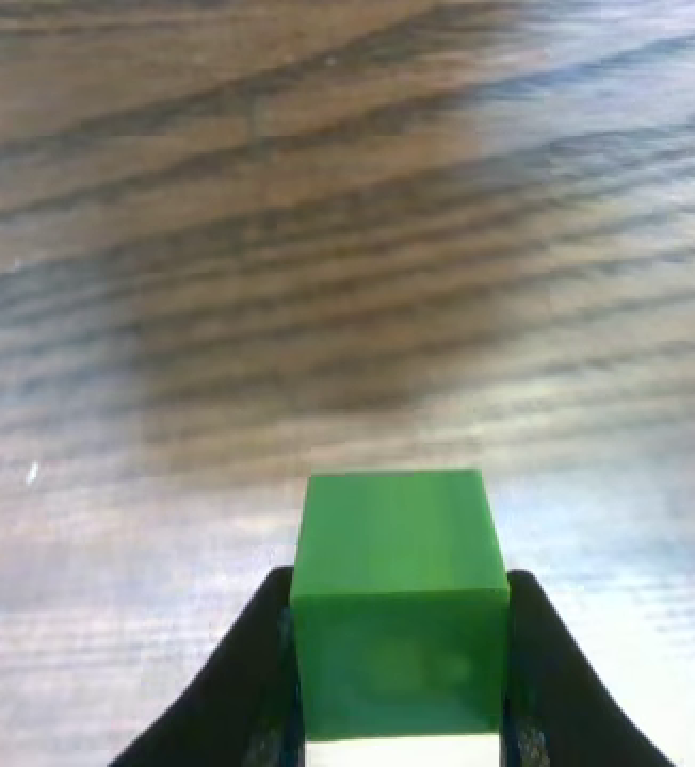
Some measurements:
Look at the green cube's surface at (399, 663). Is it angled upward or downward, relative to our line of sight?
downward
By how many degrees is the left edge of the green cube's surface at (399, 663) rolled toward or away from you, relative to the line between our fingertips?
toward me by 1°
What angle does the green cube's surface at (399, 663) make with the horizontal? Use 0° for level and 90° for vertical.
9°
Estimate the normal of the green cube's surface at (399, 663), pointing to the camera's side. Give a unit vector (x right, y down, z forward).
[-0.09, 0.25, -0.96]
